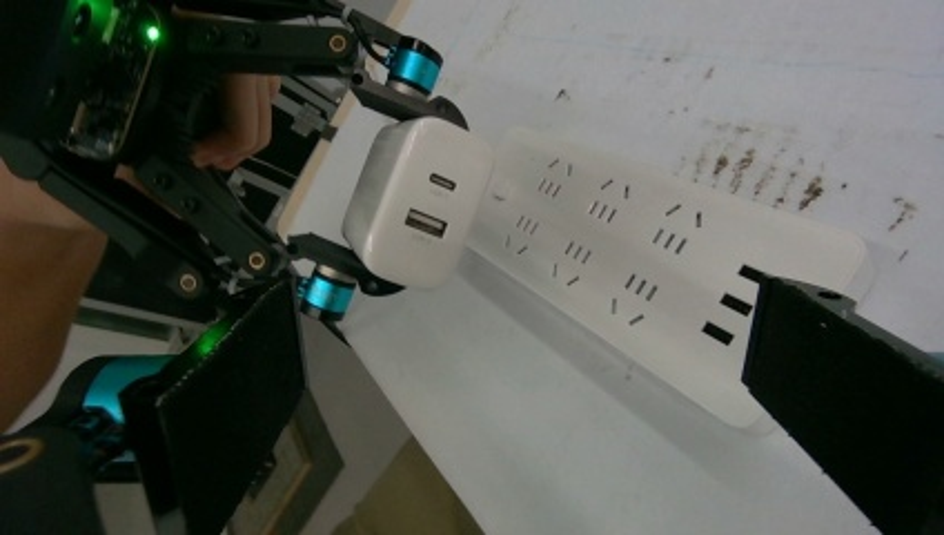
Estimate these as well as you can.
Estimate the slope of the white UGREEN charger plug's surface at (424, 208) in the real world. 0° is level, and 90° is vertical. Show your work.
Normal (right, down, forward): [0.33, 0.22, -0.92]
Up: [-0.65, -0.31, -0.69]
Result: 70 degrees
